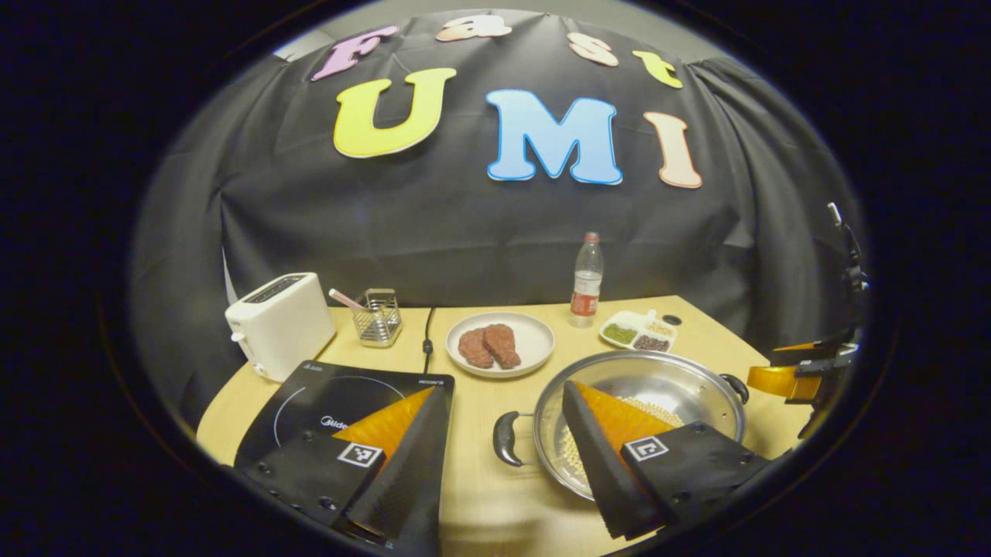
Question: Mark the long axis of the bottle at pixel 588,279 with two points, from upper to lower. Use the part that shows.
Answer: 592,231 and 580,327

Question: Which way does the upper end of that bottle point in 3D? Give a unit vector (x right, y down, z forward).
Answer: (0.06, -0.99, -0.15)

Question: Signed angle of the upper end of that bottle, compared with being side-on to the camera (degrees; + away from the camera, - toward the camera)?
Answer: -8

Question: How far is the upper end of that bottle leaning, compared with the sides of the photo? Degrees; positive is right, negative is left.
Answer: 7

